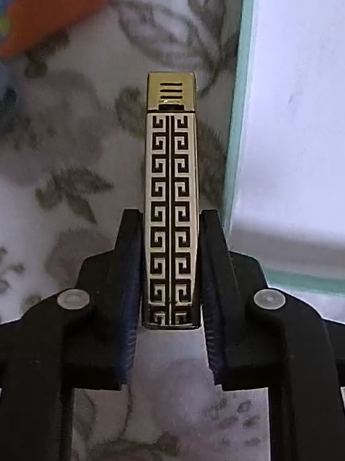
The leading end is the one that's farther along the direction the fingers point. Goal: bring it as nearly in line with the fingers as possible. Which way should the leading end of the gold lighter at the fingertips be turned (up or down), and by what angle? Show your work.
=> Ends: upper (175, 72); lower (169, 330)
Axis, lower to upper (right, down, forward): [0.02, -0.98, 0.20]
Fingers: [-0.02, -0.52, 0.86]
Result: Turn it down by 48 deg.
